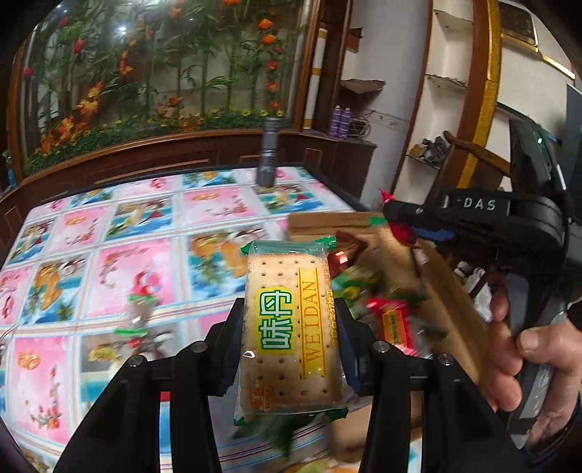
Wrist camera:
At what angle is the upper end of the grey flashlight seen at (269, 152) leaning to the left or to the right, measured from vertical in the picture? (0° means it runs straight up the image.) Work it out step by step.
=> Ends: upper (273, 117); lower (265, 188)
Result: right by 7 deg
